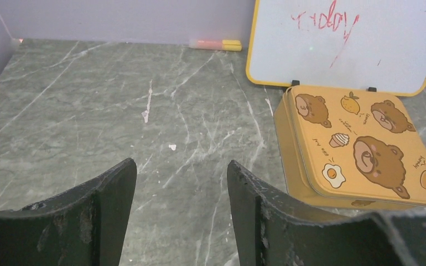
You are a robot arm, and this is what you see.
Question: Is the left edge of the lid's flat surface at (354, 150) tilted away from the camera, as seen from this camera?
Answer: No.

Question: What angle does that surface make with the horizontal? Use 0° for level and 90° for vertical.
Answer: 3 deg.

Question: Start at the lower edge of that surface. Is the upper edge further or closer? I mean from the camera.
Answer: Further.

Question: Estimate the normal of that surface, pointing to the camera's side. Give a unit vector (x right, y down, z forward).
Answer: x=0.19, y=-0.56, z=-0.81

